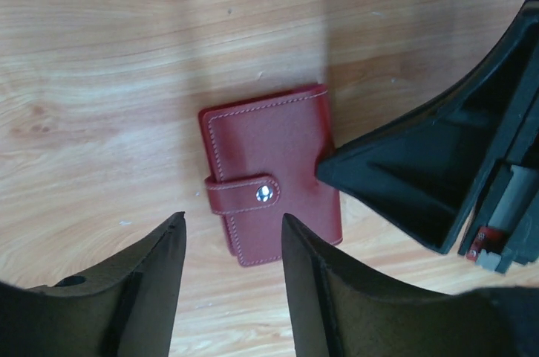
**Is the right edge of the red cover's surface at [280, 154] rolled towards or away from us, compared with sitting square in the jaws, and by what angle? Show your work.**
Normal (right, down, forward): x=0.21, y=0.32, z=-0.92
Line between the fingertips: x=0.99, y=0.01, z=0.11
Result: Away by 6°.

